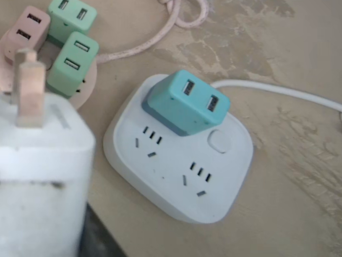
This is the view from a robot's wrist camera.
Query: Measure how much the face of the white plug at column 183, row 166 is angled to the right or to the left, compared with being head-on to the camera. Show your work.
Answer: Normal (right, down, forward): x=0.48, y=-0.25, z=-0.84
Result: 31 degrees to the right.
